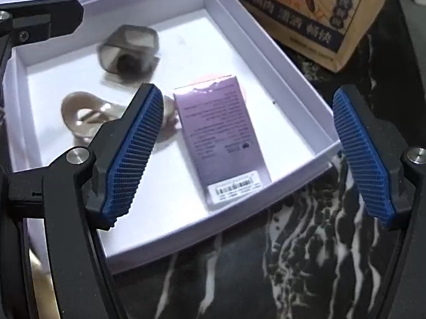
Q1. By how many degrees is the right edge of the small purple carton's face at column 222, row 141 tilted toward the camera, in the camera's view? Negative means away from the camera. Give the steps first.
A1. Normal (right, down, forward): (0.05, -0.03, -1.00)
Result: -5

